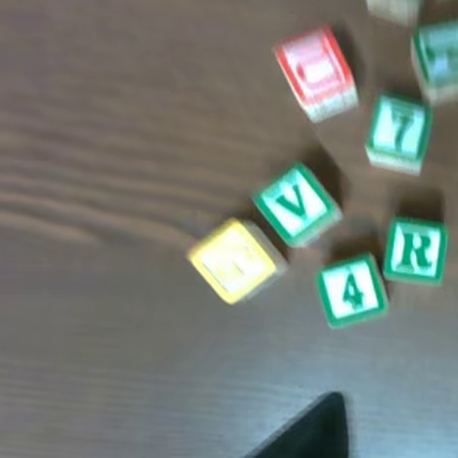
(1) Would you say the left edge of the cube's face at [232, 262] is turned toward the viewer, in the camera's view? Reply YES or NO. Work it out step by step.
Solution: Normal (right, down, forward): [-0.30, -0.03, -0.95]
Result: NO
